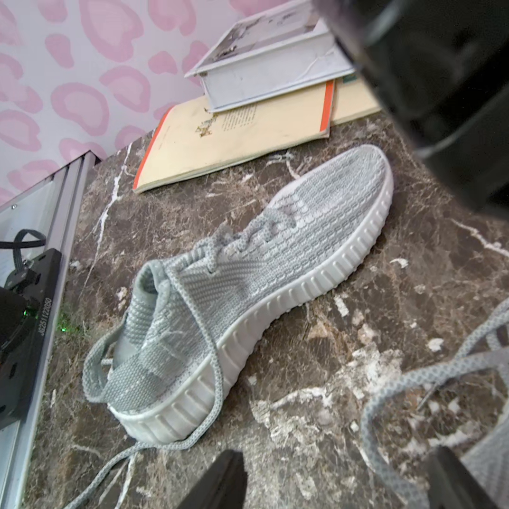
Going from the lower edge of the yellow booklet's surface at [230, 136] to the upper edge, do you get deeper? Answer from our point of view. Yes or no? Yes
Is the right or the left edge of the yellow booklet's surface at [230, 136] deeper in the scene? Left
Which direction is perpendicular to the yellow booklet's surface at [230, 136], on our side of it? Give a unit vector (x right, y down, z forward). (-0.50, -0.54, -0.68)
